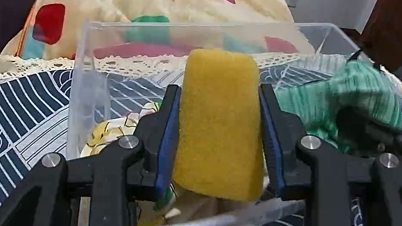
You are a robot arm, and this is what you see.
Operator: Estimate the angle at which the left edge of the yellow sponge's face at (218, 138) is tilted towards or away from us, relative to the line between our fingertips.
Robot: 5° away from us
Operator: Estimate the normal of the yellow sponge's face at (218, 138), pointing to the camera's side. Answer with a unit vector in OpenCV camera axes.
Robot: (-0.14, -0.02, -0.99)
